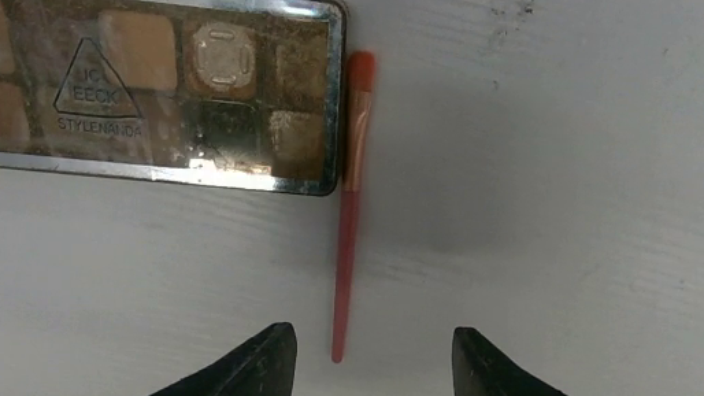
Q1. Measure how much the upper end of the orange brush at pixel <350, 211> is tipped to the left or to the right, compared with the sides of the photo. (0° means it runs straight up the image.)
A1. To the right by 5 deg.

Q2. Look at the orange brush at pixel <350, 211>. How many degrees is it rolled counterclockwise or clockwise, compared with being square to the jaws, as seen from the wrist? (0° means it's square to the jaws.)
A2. Clockwise by 7 deg.

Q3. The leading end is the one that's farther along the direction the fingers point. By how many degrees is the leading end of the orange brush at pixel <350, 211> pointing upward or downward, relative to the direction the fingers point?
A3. Upward by 70 deg.

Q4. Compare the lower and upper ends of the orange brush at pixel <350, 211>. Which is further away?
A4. The lower end.

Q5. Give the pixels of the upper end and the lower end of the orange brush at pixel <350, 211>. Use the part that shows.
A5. <364, 52> and <336, 362>

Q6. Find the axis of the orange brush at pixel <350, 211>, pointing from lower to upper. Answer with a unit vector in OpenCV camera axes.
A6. (0.09, -0.92, -0.39)

